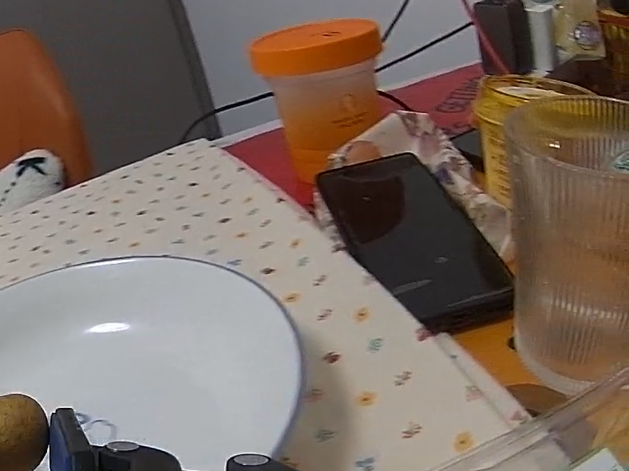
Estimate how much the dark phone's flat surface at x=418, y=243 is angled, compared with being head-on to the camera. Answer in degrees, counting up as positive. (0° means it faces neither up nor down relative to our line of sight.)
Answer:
58
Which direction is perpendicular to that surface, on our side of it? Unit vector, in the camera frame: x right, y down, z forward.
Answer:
[-0.11, -0.85, -0.51]
